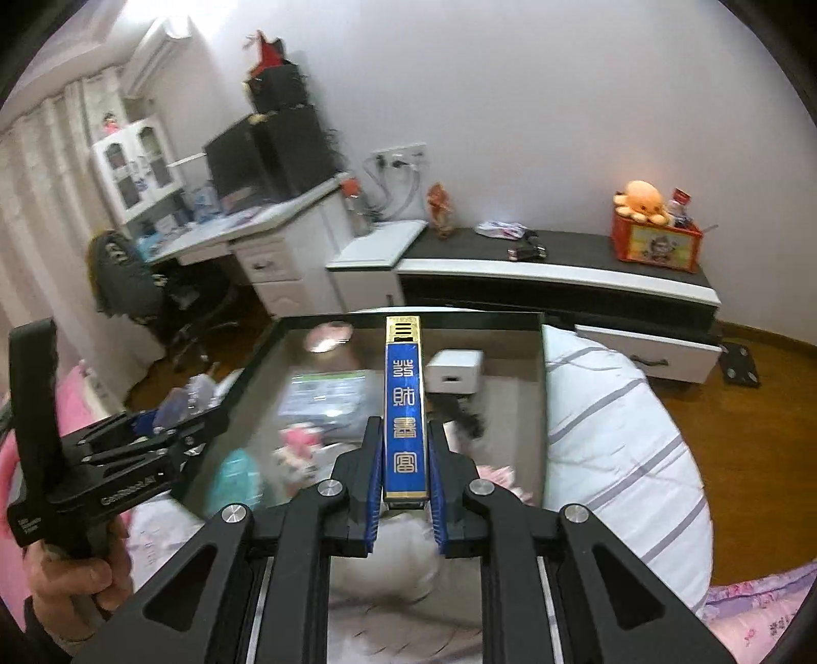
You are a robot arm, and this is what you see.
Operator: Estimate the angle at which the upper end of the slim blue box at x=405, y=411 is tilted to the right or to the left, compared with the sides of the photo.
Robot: 1° to the left.
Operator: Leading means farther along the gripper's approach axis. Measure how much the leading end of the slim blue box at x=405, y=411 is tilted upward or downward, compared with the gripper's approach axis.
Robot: 36° upward.
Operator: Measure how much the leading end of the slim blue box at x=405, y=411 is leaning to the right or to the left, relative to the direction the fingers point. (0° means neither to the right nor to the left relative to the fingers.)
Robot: 1° to the left.
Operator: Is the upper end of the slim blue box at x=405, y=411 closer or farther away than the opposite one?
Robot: Farther away.
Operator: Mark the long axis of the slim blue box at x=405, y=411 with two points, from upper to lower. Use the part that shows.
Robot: x=403, y=316 and x=406, y=505
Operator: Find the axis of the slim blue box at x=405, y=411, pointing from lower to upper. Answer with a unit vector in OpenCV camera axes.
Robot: (-0.02, -0.73, 0.68)
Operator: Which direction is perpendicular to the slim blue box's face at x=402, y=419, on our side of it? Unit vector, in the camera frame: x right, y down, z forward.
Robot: (-0.01, -0.68, -0.73)
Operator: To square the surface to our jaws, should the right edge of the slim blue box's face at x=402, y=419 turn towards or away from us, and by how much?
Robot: Turn it 2° away from us.
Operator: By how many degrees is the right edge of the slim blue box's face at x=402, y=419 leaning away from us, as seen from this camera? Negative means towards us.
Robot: -2
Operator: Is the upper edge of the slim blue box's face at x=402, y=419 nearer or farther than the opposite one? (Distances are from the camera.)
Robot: Farther.
